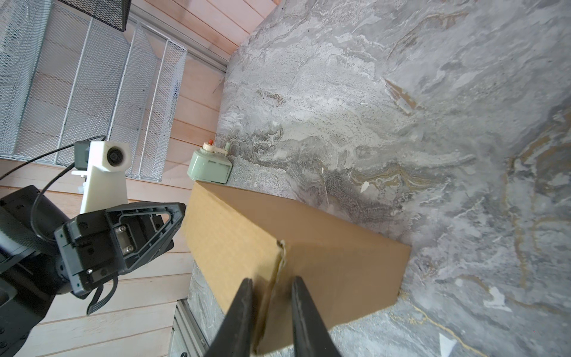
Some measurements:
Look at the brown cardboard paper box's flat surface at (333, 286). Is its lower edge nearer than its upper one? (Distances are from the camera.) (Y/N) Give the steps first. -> Normal (right, down, forward): x=0.63, y=0.19, z=-0.75
Result: N
